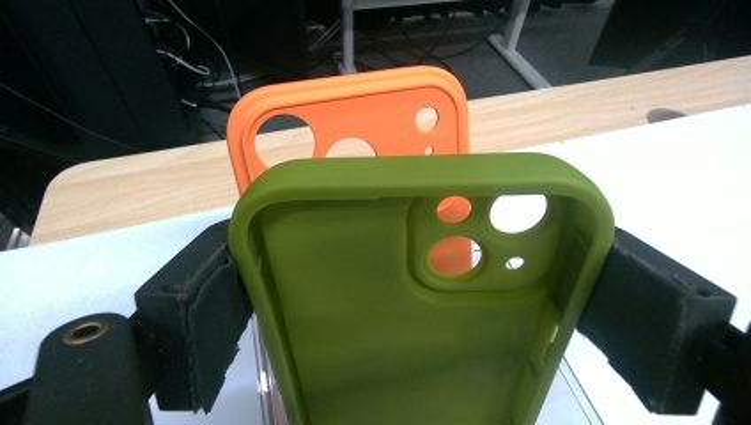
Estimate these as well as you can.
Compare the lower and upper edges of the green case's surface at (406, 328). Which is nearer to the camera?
the upper edge
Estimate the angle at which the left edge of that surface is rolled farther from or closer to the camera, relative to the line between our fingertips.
closer to the camera by 2°
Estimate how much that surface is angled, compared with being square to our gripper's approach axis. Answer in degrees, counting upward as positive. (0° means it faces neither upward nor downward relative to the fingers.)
-13
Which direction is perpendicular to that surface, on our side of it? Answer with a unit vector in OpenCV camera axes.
(0.04, 0.50, -0.86)
